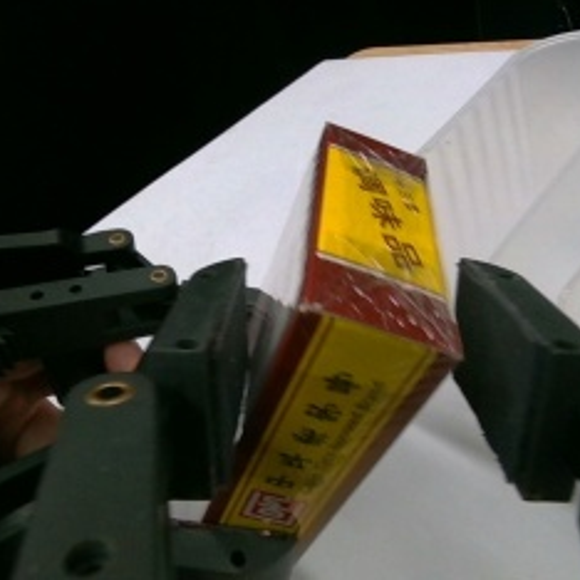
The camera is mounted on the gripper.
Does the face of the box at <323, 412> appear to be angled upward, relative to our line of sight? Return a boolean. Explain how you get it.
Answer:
Normal (right, down, forward): x=-0.07, y=0.64, z=-0.77
Result: False
